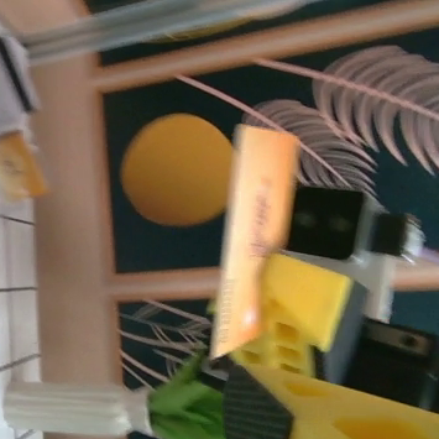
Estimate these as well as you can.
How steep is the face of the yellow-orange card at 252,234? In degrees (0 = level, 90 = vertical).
30 degrees

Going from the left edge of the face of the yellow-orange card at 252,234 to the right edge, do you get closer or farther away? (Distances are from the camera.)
farther away

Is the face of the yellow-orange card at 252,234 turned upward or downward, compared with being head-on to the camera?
down

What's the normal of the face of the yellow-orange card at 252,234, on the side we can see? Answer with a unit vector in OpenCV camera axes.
(0.87, 0.16, -0.47)

